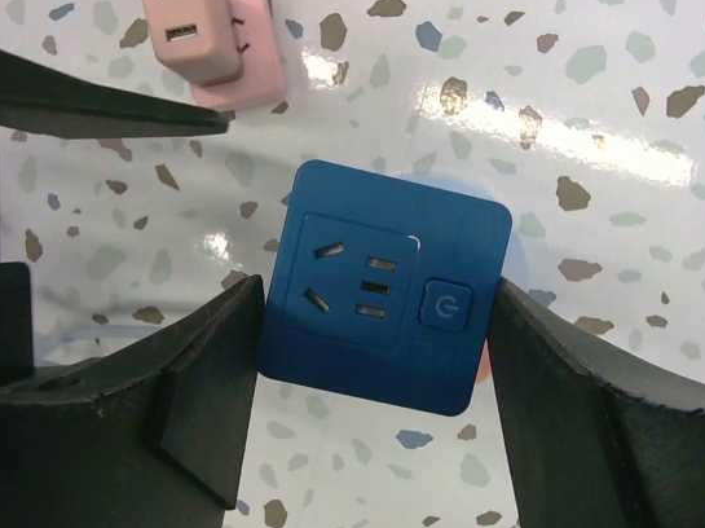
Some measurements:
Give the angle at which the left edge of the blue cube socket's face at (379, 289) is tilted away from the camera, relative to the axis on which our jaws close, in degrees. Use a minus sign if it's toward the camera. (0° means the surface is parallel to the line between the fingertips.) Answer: -2
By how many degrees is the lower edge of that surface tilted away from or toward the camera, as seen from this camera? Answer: away by 7 degrees
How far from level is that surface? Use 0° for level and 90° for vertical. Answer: 11 degrees
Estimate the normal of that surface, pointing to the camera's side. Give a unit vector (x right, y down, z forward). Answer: (-0.03, 0.07, -1.00)
